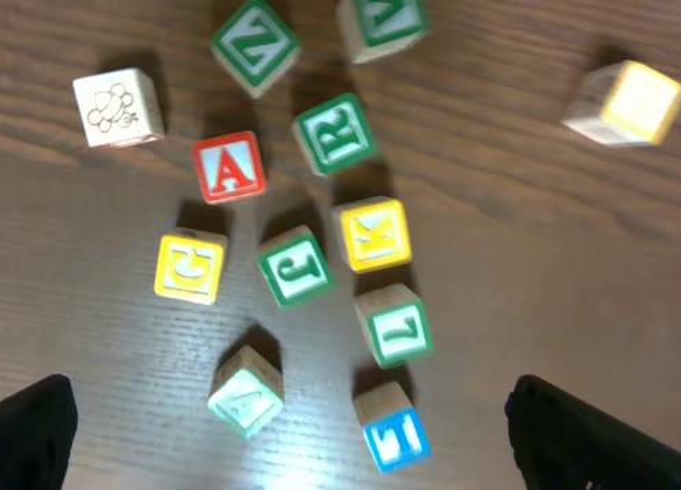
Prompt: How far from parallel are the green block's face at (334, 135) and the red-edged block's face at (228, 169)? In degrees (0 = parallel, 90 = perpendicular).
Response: 2°.

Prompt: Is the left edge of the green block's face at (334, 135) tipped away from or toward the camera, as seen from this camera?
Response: Toward.

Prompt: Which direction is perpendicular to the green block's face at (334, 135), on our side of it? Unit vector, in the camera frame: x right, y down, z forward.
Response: (0.16, 0.17, -0.97)

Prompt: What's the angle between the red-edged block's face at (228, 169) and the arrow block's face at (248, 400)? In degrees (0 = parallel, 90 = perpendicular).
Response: 2°.

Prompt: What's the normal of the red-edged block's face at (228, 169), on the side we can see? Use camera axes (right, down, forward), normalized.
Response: (0.15, 0.20, -0.97)

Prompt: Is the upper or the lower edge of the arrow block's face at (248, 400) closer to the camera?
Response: Upper.

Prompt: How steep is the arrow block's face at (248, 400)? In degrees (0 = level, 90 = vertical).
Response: 1°.

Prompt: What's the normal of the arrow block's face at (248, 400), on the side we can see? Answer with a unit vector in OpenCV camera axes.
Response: (0.18, 0.17, -0.97)

